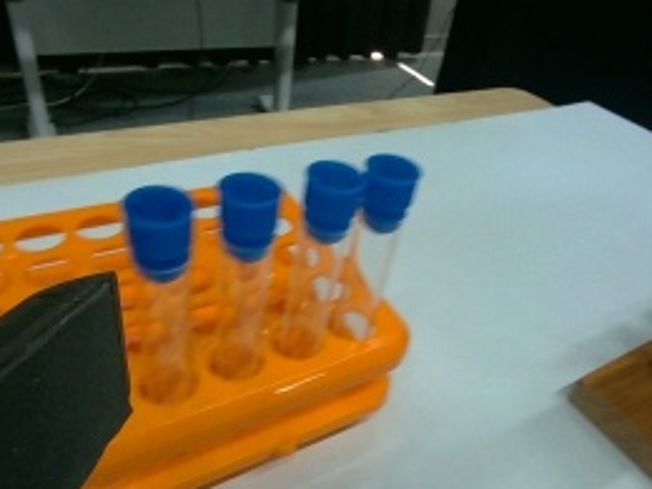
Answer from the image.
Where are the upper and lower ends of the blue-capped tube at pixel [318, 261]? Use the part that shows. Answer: [338, 163] and [297, 358]
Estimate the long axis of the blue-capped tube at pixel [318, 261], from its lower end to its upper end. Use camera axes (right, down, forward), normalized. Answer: x=0.16, y=-0.73, z=-0.67
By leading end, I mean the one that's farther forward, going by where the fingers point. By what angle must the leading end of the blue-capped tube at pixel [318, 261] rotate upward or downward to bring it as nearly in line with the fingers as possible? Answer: Turn it 62° up
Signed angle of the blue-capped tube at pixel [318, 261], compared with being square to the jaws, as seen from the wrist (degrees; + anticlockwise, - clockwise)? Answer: -12
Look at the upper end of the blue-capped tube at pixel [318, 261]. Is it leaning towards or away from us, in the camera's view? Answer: Towards
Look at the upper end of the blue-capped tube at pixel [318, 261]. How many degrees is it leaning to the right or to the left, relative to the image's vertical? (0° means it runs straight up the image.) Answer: 12° right
